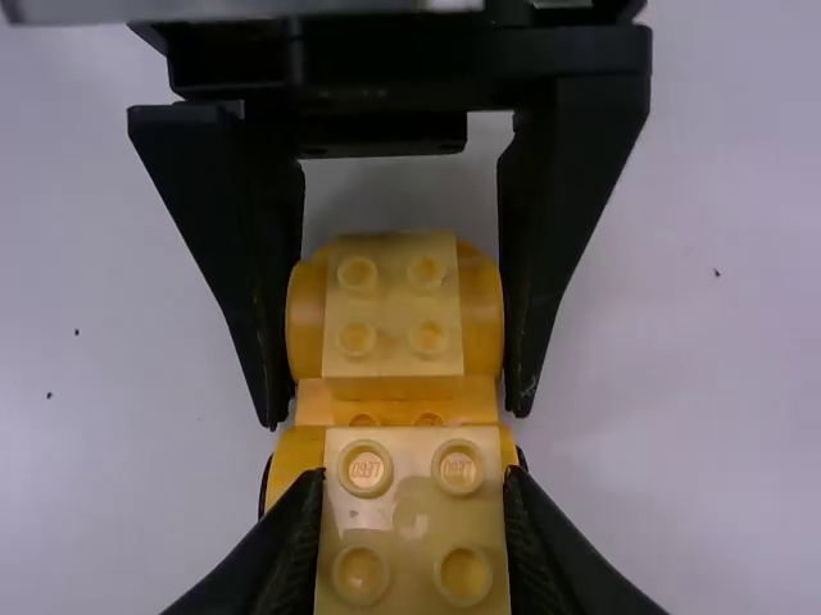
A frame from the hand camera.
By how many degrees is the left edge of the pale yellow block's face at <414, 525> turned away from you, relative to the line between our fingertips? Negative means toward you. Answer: 1
